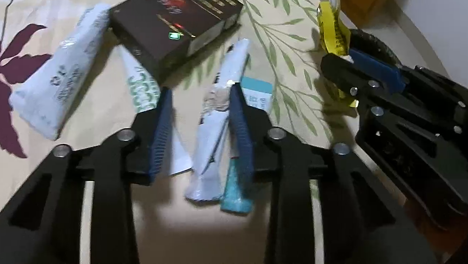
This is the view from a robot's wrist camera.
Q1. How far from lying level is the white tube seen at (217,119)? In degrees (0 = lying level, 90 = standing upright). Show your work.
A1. Ends: upper (235,36); lower (195,200)
Axis, lower to upper (right, down, forward): x=0.18, y=-0.93, z=0.33
Up: x=0.21, y=-0.23, z=-0.95
Result: 3 degrees

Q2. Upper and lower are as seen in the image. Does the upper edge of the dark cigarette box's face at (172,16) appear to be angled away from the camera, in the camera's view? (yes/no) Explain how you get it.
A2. Normal (right, down, forward): x=0.34, y=-0.33, z=-0.88
Result: yes

